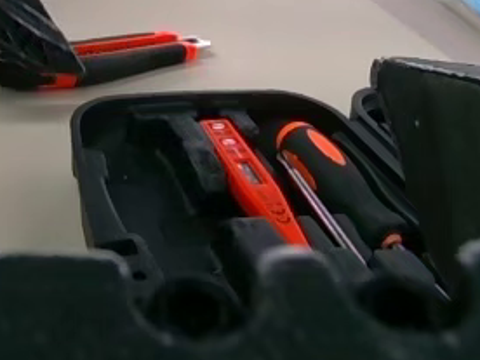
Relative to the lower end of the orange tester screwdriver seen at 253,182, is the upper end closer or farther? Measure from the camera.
Farther.

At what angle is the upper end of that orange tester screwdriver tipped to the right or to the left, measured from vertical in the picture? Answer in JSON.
{"direction": "left", "degrees": 34}

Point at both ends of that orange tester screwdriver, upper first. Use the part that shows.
208,115 and 301,252

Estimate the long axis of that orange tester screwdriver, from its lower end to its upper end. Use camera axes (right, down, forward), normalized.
[-0.39, -0.60, 0.70]

